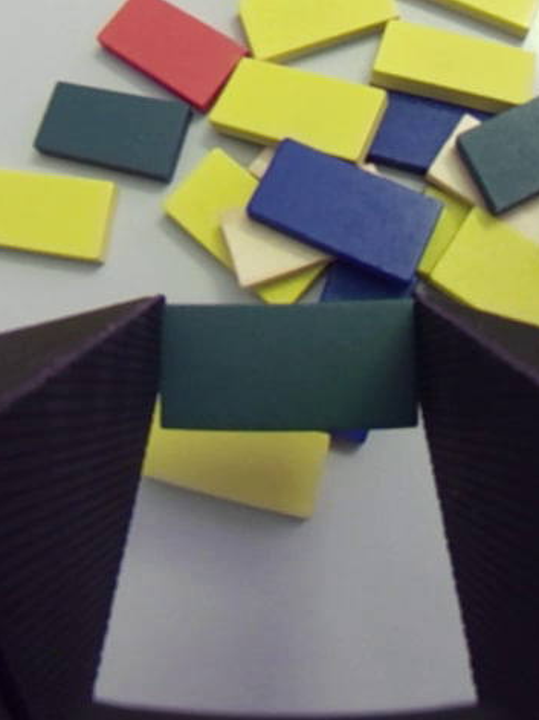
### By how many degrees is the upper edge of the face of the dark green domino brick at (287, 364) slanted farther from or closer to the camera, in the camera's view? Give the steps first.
Normal (right, down, forward): (-0.07, 0.10, -0.99)
Result: 6° closer

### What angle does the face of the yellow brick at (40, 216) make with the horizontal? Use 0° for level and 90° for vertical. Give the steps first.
Normal (right, down, forward): (-0.12, -0.05, -0.99)
Up: (-0.13, -0.06, -0.99)
Result: 1°

